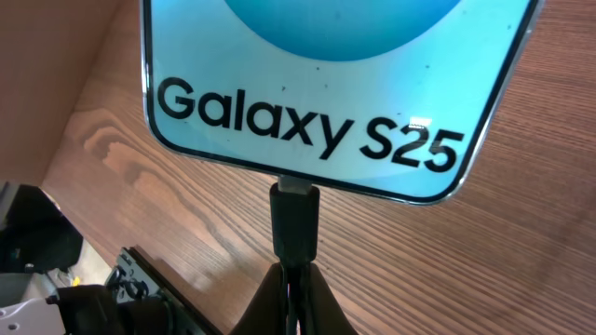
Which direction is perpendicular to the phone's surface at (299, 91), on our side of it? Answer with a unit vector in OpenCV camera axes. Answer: x=-0.14, y=0.35, z=-0.92
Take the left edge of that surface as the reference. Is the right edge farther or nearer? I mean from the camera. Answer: Nearer
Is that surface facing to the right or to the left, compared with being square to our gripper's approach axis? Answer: To the left
